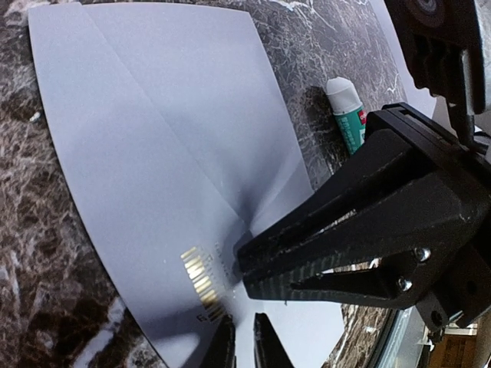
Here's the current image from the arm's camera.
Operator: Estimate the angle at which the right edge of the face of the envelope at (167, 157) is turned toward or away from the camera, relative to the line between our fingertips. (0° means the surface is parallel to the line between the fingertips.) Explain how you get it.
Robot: Normal (right, down, forward): [0.69, -0.11, -0.72]
Line between the fingertips: [1.00, -0.02, 0.01]
Result: Away from the camera by 43 deg
